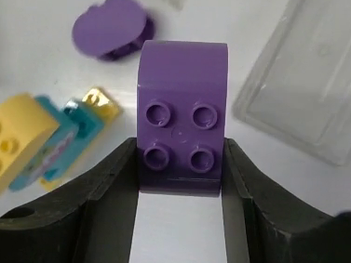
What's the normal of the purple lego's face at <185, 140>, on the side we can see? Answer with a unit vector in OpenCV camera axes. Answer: [-0.01, 0.30, -0.95]
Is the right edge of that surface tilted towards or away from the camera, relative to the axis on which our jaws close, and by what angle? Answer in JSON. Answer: {"direction": "away", "degrees": 3}
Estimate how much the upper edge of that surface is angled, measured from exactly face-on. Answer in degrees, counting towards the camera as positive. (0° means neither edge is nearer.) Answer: 19
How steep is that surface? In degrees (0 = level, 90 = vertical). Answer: 20 degrees.
